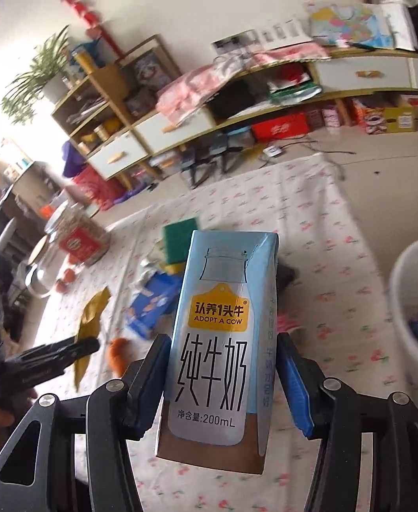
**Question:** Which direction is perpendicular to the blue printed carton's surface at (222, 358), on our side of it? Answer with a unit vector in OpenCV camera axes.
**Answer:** x=-0.13, y=-0.51, z=-0.85

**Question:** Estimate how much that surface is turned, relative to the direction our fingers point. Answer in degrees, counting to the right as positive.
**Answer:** -6

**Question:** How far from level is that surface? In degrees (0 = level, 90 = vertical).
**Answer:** 21°

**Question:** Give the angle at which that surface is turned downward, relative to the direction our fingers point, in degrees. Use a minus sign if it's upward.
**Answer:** -41

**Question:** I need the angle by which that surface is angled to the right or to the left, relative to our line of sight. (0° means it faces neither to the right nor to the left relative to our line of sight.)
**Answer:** 5° left

